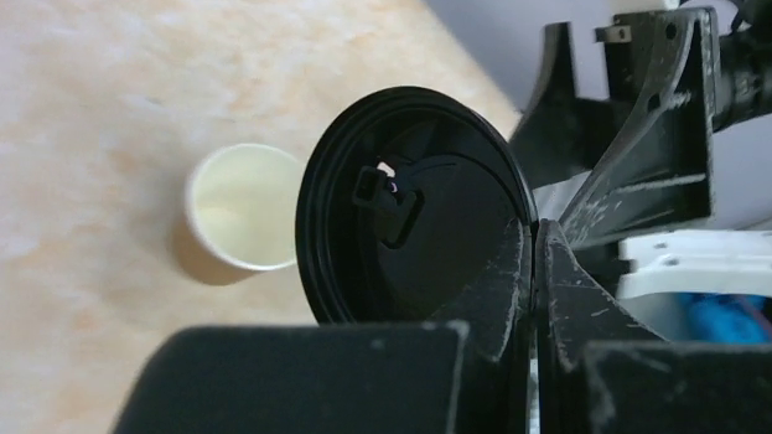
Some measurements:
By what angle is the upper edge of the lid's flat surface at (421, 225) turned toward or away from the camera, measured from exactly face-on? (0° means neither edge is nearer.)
9 deg toward the camera

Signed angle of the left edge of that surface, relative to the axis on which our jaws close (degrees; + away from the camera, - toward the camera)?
23

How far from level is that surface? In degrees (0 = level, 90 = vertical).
76 deg

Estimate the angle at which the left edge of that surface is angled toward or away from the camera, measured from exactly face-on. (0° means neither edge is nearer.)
35 deg away from the camera

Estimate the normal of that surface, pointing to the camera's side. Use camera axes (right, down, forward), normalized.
(-0.62, 0.12, -0.78)

